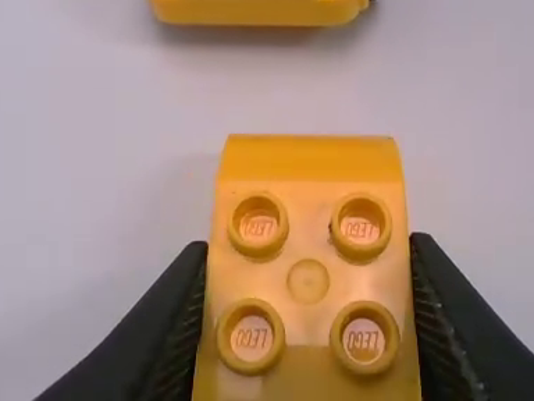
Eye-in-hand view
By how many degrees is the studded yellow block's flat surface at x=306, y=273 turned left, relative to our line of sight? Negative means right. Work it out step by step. Normal (right, down, forward): (-0.09, -0.29, -0.95)
Result: 1
